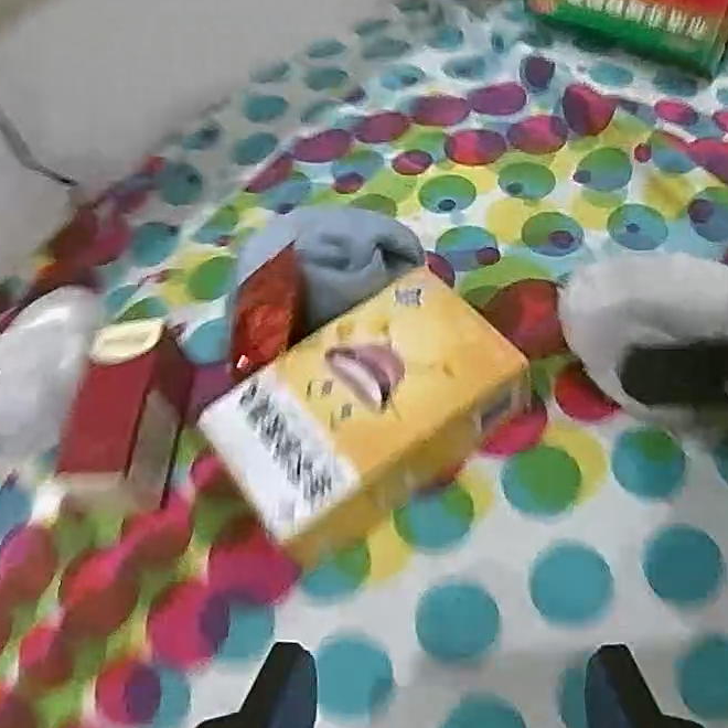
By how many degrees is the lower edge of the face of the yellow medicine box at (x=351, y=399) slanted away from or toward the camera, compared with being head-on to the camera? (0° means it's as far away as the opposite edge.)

31° toward

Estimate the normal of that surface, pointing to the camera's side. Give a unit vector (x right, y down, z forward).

(-0.18, -0.56, -0.81)

